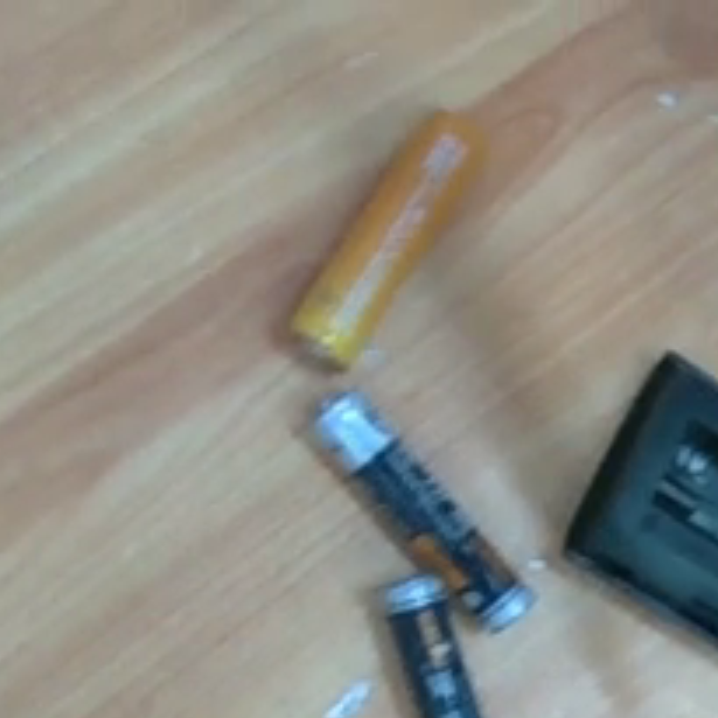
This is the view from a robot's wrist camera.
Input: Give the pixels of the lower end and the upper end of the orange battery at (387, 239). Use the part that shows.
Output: (311, 355) and (464, 120)
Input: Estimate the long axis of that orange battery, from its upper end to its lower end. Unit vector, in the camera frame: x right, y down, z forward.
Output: (-0.53, 0.80, -0.28)
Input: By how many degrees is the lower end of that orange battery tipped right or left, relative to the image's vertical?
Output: 33 degrees left
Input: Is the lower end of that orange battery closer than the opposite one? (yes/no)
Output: Yes
